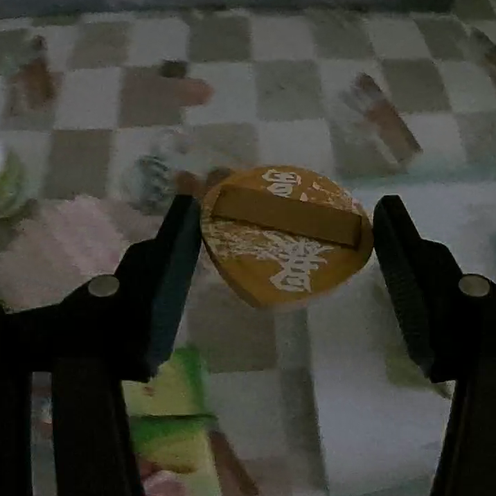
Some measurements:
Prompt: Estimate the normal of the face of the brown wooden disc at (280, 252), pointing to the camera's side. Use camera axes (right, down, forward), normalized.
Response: (-0.03, -0.43, -0.90)

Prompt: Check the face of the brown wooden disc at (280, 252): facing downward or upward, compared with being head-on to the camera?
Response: Up.

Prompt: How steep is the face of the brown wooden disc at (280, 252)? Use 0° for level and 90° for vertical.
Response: 10°.

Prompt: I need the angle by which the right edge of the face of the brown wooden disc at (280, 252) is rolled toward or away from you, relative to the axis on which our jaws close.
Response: Away by 1°.

